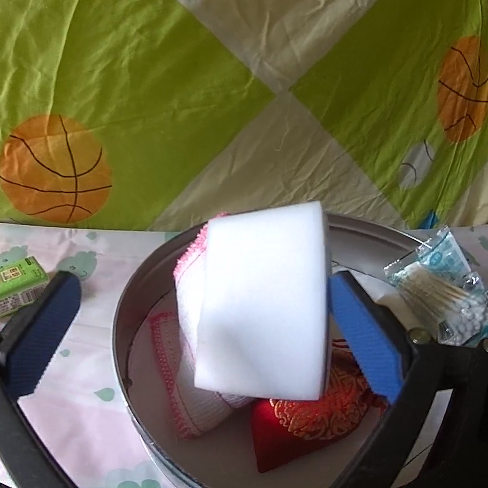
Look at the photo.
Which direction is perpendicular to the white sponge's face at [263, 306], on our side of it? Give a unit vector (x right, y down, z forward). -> (-0.43, -0.20, -0.88)
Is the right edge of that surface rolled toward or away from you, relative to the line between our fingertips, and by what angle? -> 34 deg toward
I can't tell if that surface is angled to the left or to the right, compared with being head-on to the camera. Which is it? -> left
